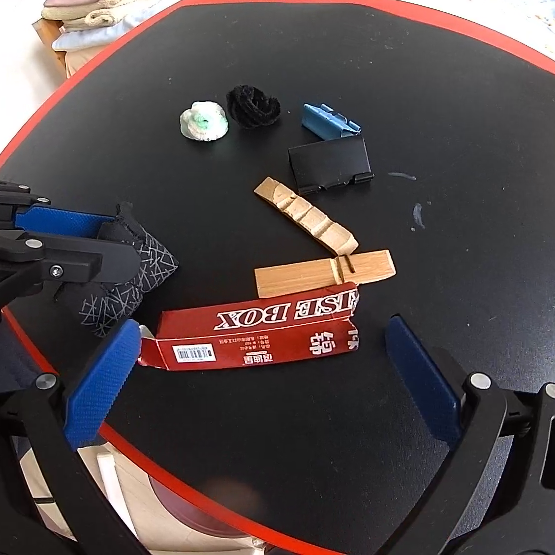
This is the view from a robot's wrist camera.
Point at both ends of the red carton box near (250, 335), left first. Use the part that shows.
(136, 345) and (363, 315)
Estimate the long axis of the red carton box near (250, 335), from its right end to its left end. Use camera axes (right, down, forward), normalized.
[-0.99, 0.16, 0.03]
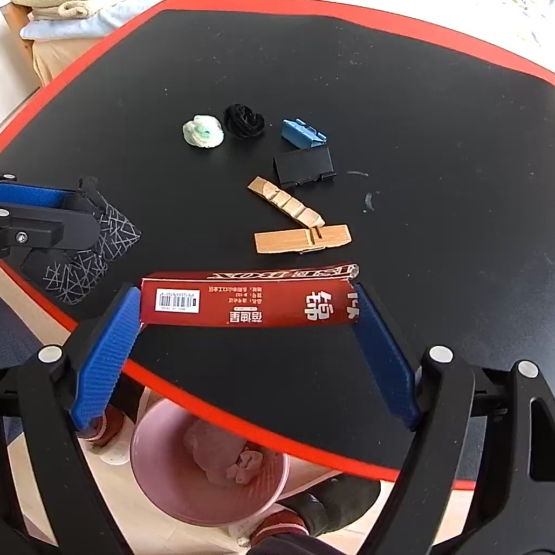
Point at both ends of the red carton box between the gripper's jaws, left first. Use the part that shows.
(139, 298) and (359, 296)
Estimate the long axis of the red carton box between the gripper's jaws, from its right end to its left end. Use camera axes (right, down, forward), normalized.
[-1.00, 0.02, 0.02]
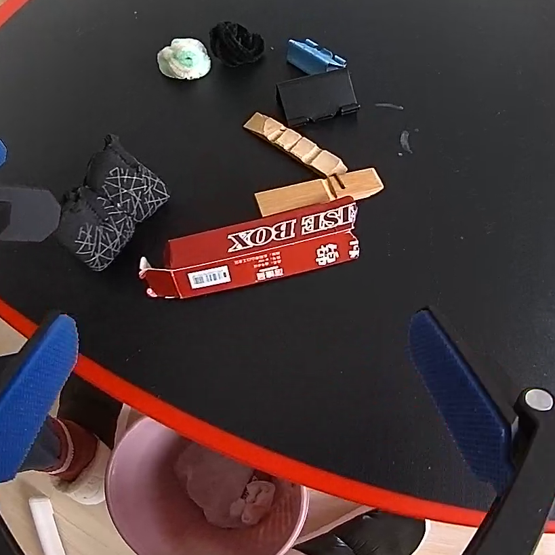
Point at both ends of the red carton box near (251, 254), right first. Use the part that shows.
(362, 226) and (140, 280)
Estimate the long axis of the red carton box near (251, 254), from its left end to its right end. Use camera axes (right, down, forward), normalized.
[0.97, -0.24, 0.07]
